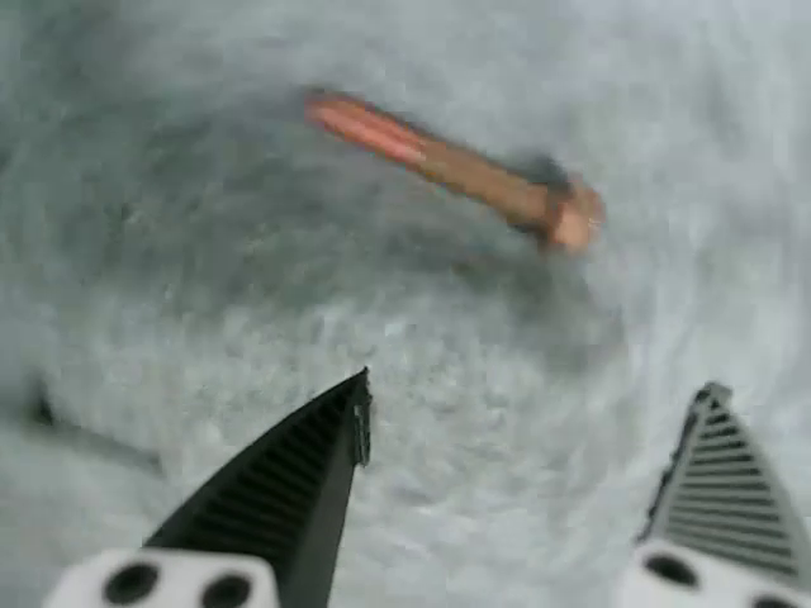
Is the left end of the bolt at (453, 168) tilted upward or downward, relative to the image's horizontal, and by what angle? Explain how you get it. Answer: Ends: left (310, 99); right (595, 236)
Result: 26° upward
